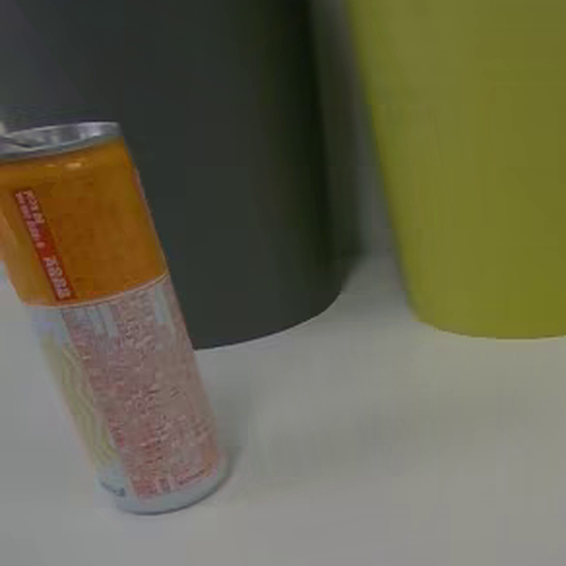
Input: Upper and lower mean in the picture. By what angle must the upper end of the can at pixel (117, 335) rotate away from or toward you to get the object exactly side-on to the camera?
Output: Turn it 20° away from me
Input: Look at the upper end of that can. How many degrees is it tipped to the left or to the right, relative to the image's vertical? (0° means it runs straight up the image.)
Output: 19° to the left
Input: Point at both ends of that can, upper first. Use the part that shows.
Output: (44, 126) and (176, 509)
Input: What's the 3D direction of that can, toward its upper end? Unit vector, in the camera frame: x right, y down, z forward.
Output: x=-0.15, y=-0.94, z=-0.30
